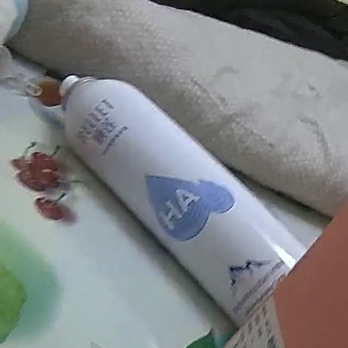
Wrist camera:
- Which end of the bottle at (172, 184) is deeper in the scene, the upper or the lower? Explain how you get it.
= Ends: upper (65, 79); lower (274, 293)
Axis, lower to upper (right, down, forward): (-0.65, -0.66, 0.39)
Result: upper
